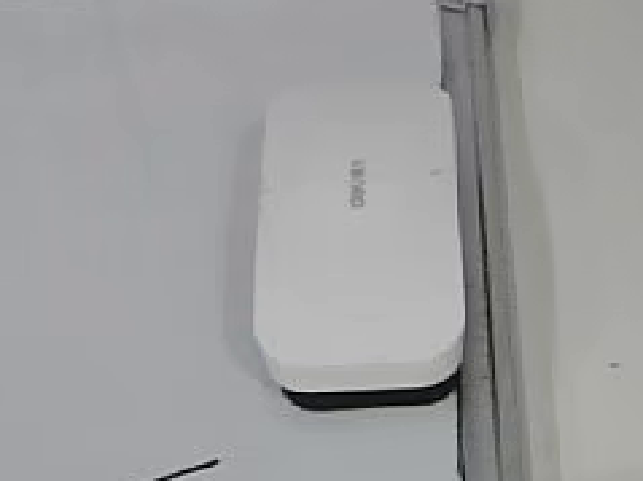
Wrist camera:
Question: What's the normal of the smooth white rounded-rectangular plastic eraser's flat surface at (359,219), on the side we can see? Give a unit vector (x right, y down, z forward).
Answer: [-0.13, -0.76, -0.64]

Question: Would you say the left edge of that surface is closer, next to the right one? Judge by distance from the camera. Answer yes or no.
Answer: No

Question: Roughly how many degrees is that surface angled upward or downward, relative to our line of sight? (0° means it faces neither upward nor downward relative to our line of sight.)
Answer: 50° up

